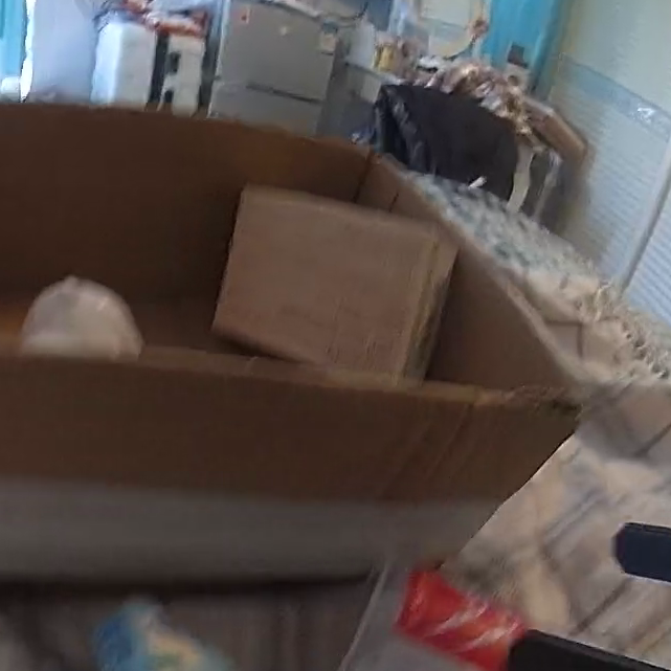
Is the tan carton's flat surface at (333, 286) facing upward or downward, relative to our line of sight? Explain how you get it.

Normal (right, down, forward): x=-0.49, y=-0.07, z=-0.87
Result: Upward

